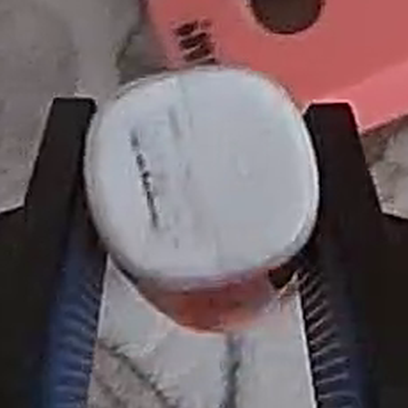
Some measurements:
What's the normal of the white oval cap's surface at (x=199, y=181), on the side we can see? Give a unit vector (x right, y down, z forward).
[-0.01, -0.18, -0.98]
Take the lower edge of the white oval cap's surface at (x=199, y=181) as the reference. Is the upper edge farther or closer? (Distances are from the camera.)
Farther.
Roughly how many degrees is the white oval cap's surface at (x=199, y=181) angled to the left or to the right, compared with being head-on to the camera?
Left by 1 degree.
